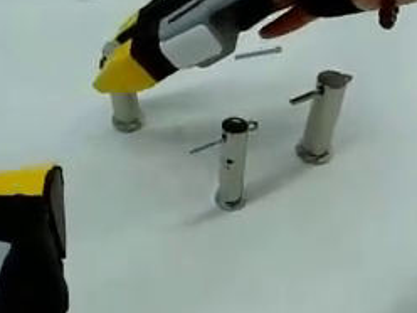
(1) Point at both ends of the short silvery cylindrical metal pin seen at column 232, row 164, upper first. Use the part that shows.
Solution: column 235, row 117 and column 229, row 209
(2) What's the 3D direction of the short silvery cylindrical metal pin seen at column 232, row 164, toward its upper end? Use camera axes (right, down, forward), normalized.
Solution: x=0.01, y=-0.68, z=-0.73
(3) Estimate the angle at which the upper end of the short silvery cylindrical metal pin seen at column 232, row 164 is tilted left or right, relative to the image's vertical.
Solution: Right by 4°.
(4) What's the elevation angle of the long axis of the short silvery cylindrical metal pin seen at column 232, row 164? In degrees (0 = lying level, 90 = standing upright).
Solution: 90°.
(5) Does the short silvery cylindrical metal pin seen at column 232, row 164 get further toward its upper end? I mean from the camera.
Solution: No.
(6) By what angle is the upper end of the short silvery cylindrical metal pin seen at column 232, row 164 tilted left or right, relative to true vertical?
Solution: 0°.
